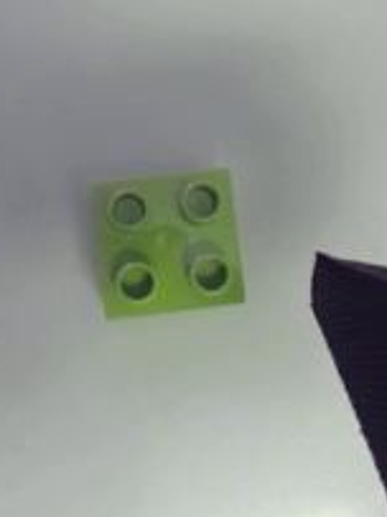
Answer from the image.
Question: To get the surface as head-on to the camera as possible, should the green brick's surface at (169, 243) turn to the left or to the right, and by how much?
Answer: turn it left by 1°

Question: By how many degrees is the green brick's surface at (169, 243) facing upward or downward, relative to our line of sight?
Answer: up by 1°

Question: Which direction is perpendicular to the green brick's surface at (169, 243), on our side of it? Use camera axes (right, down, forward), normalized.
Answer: x=0.07, y=0.00, z=-1.00

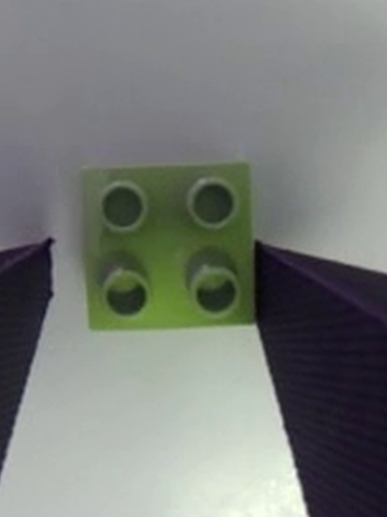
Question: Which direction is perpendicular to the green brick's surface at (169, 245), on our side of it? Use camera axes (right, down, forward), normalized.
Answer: x=0.03, y=0.20, z=-0.98

